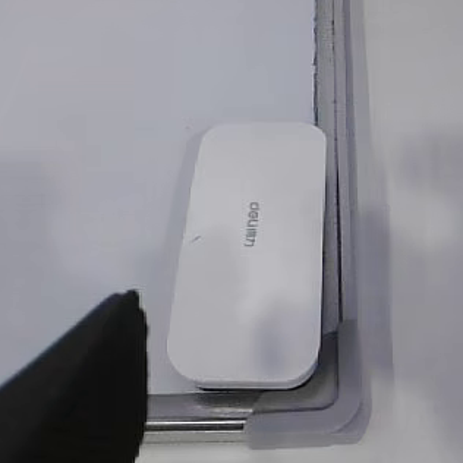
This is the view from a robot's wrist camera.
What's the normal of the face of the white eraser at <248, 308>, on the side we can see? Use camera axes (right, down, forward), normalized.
[-0.18, -0.55, -0.81]

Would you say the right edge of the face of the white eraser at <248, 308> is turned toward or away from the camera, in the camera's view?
Toward

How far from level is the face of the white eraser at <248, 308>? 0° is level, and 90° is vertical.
4 deg

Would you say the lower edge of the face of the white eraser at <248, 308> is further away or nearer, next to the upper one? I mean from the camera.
Nearer

